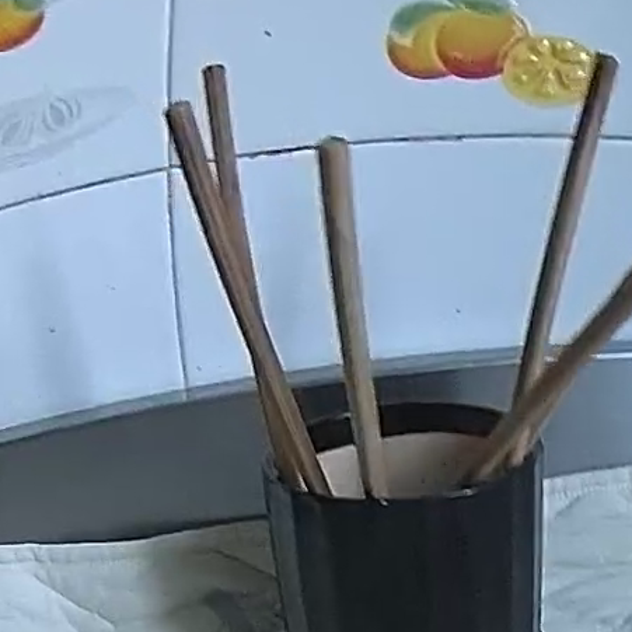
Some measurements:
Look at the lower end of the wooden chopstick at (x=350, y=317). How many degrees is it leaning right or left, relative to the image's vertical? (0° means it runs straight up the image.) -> right by 7 degrees
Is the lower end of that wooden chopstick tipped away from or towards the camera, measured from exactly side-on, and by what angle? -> away by 39 degrees
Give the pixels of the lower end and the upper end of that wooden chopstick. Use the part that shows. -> (x=377, y=498) and (x=332, y=136)
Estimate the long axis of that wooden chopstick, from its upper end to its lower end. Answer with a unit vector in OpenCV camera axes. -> x=0.15, y=0.79, z=0.59
